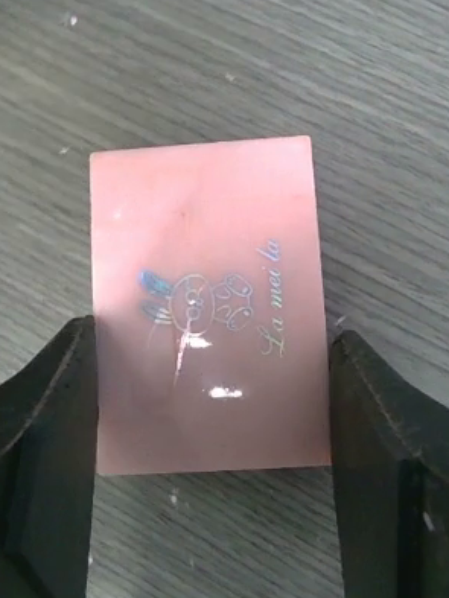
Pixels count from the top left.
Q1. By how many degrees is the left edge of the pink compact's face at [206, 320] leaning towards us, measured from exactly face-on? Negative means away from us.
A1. -6

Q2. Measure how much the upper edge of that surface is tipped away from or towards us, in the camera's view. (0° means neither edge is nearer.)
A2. Away from us by 2°.

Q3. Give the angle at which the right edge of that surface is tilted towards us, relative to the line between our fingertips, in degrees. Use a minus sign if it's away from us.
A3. 4

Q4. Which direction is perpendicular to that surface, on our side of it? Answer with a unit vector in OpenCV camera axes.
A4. [-0.07, -0.06, -1.00]

